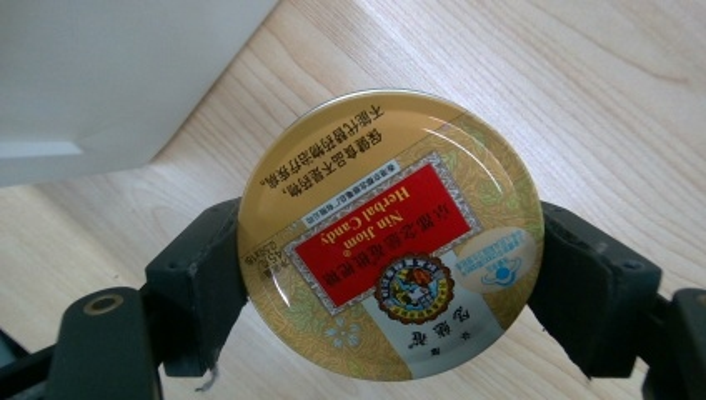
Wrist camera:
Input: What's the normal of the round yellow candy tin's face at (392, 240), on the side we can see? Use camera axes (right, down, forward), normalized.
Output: (-0.03, 0.18, -0.98)
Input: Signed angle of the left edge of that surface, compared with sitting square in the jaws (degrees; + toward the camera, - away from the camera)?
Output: -2
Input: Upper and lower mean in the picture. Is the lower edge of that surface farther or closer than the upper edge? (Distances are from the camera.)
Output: farther
